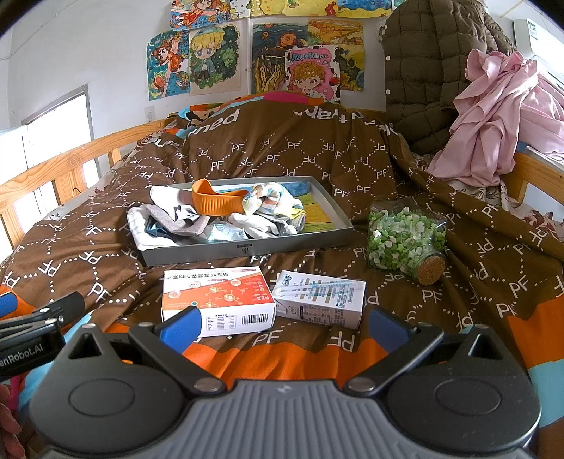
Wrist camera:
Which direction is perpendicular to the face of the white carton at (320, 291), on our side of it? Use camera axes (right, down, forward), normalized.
x=-0.09, y=-0.83, z=-0.55
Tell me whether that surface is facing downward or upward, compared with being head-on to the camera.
Upward.
